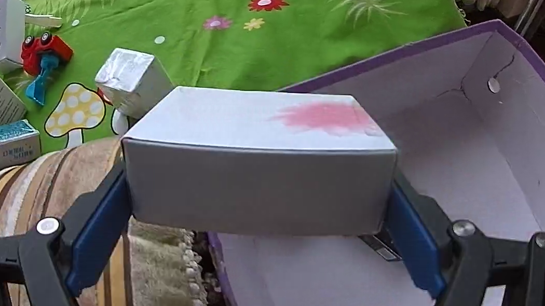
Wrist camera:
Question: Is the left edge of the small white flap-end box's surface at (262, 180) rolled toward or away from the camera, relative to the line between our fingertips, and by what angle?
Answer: away by 2 degrees

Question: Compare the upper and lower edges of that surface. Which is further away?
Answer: lower

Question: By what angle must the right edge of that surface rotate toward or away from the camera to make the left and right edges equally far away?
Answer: turn it away from the camera by 2 degrees

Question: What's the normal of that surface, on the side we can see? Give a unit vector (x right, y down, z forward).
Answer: x=0.01, y=0.40, z=-0.92

